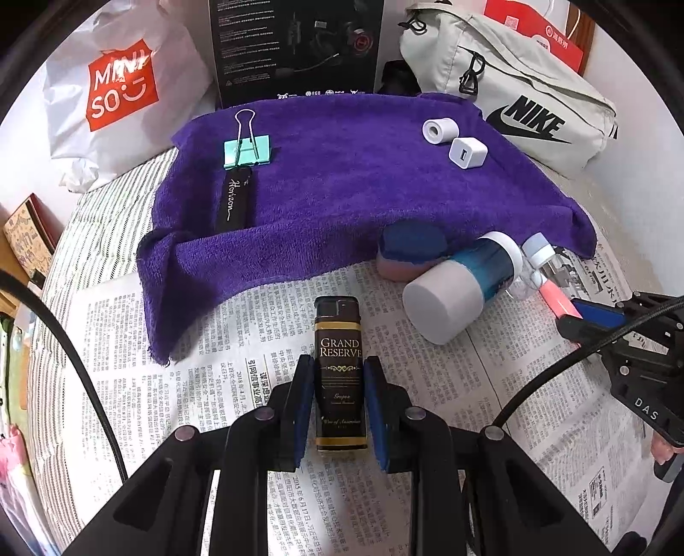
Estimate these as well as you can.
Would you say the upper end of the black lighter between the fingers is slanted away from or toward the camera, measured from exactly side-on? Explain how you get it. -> Ends: upper (339, 296); lower (341, 450)
Axis, lower to upper (right, down, forward): (-0.02, -0.85, 0.53)
Result: away from the camera
